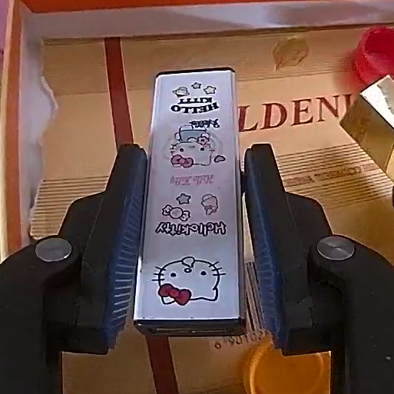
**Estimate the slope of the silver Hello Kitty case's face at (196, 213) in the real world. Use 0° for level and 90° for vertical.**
17°

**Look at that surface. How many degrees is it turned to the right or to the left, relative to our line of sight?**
left by 6°

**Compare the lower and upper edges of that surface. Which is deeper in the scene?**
upper

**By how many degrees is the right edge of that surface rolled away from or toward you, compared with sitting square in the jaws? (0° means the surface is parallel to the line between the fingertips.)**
toward by 6°

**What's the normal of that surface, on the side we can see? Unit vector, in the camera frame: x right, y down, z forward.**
[-0.10, -0.51, -0.85]

